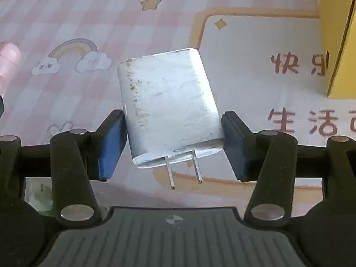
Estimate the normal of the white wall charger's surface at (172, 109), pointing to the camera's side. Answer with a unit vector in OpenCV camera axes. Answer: (0.01, -0.37, -0.93)
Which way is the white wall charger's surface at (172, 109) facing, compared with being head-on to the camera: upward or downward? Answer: upward
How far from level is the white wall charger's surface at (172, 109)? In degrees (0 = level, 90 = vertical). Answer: 12°
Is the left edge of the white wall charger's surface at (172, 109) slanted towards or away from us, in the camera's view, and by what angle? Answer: 0°
